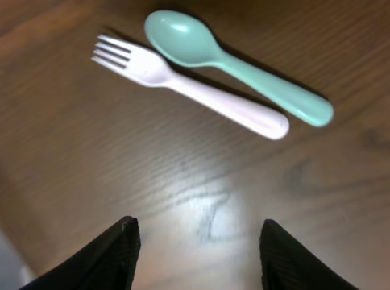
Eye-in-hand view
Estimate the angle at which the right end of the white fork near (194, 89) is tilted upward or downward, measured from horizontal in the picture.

24 degrees down

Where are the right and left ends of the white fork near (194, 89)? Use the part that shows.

(287, 131) and (95, 45)

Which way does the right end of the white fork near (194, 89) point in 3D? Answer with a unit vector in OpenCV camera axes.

x=0.91, y=0.39, z=0.12

